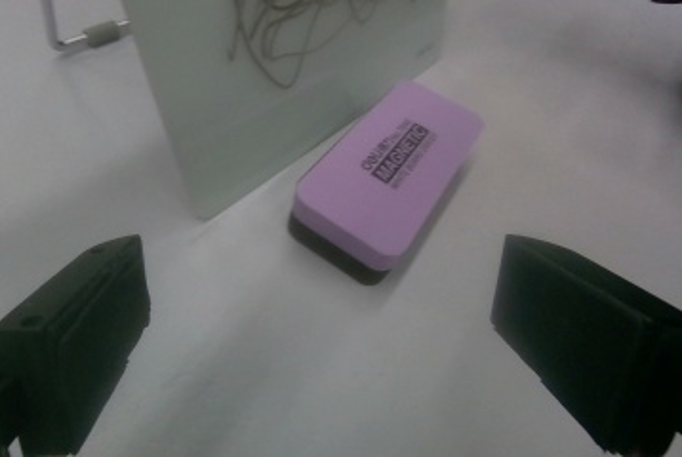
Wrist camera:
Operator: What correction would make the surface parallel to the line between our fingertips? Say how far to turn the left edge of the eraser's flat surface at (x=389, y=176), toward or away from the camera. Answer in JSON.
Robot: {"turn": "away", "degrees": 9}
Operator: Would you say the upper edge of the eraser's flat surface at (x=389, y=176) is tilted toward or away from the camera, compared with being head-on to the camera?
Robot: Away.
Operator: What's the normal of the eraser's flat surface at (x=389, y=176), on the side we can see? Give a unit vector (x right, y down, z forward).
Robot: (0.27, -0.55, -0.79)
